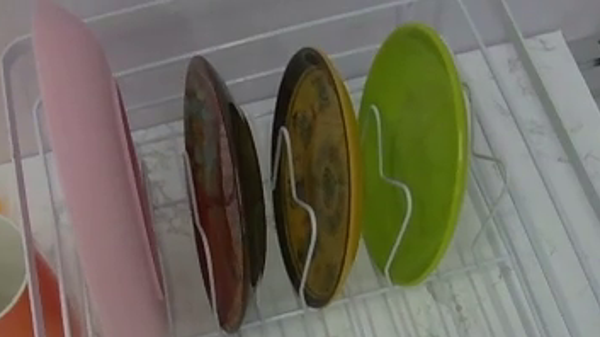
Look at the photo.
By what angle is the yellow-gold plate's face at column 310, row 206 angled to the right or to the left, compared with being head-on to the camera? To the left by 67 degrees
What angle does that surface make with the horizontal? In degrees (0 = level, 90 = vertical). 69 degrees
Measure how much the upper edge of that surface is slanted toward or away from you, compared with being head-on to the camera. 0 degrees
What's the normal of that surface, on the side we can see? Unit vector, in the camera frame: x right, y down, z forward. [-0.93, -0.02, -0.37]
